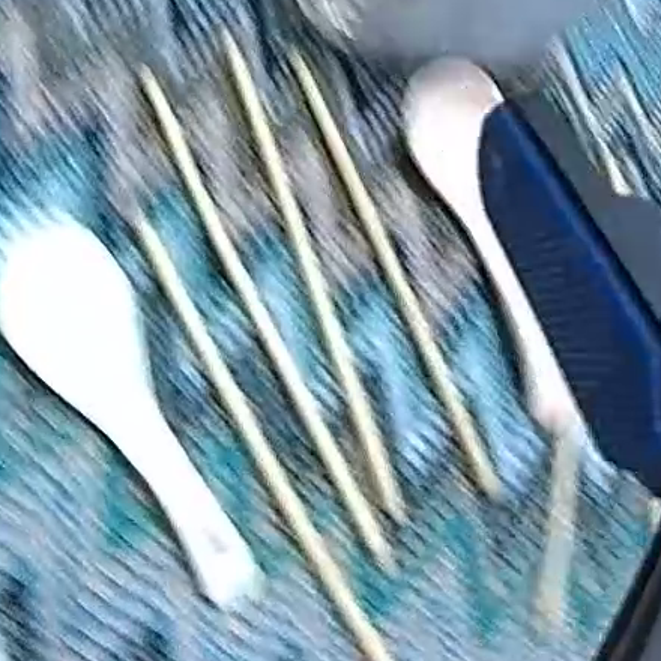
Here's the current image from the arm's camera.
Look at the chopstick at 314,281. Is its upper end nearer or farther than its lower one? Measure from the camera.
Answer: farther
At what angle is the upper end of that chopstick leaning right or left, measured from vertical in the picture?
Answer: left by 20°
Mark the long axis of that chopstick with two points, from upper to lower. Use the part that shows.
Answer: 226,33 and 400,525
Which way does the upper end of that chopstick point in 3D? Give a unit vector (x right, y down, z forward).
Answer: x=-0.33, y=-0.93, z=0.18
